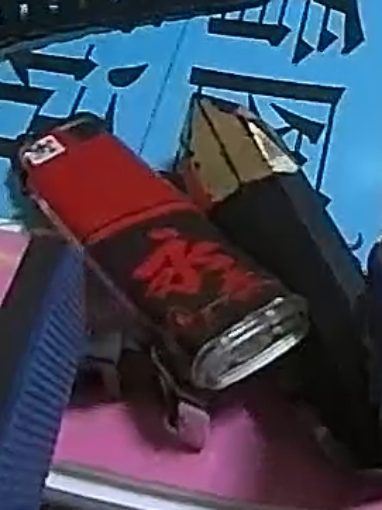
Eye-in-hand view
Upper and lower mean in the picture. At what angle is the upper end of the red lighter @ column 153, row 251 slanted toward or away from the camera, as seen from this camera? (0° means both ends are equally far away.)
46 degrees away from the camera.

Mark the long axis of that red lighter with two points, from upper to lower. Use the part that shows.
column 41, row 125 and column 268, row 372

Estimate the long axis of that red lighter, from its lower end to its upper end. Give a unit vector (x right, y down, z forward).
x=-0.52, y=-0.53, z=0.67

